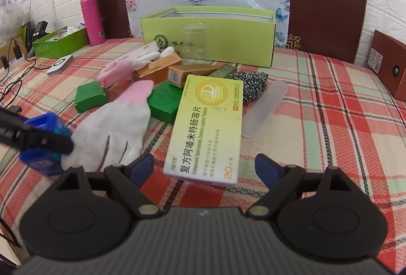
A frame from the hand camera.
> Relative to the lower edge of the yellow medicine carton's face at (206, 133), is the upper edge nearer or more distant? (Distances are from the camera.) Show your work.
Normal (right, down, forward): [-0.02, -0.43, -0.90]
Result: more distant
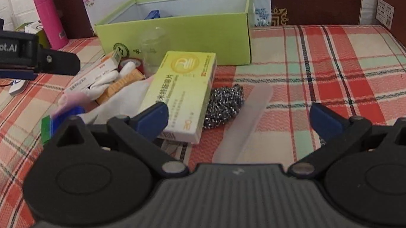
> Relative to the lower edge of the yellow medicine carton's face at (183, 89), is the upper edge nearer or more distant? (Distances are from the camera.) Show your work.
Normal (right, down, forward): [-0.10, -0.61, -0.78]
Result: more distant
